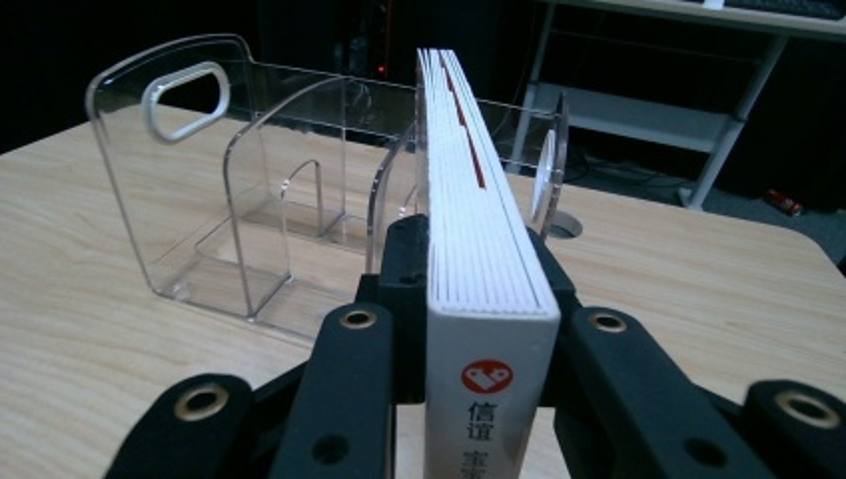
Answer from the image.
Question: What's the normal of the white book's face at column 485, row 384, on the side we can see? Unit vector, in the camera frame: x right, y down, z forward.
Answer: [0.01, 0.50, -0.87]

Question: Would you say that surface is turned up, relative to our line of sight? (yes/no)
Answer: no

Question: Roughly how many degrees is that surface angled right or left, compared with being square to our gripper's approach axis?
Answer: 1 degree right

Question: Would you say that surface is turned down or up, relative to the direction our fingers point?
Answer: down

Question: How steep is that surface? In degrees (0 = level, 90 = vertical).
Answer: 84 degrees

